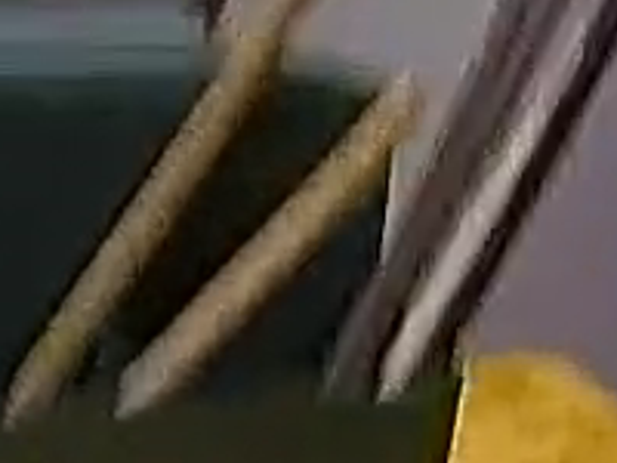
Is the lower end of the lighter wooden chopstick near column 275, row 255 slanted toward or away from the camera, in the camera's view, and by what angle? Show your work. Ends: lower column 125, row 418; upper column 422, row 91
Axis, upper to lower (right, down, forward): (-0.68, 0.72, 0.14)
Result: 10 degrees away
